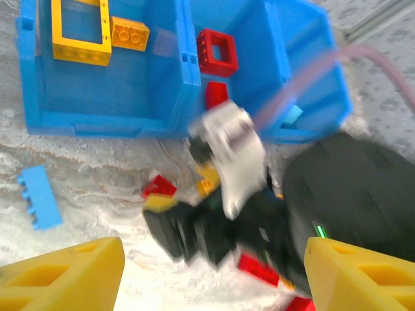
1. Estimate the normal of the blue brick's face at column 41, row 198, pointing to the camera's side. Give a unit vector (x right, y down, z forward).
[0.49, -0.25, -0.84]
